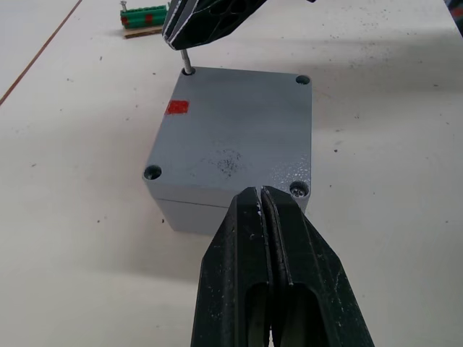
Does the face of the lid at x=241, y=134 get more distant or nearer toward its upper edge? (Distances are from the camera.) more distant
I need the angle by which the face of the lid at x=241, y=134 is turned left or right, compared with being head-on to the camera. 0 deg
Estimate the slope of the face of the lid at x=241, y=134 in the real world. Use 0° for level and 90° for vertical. 1 deg
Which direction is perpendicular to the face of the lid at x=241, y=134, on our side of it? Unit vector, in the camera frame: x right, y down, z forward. [-0.03, -0.54, -0.84]
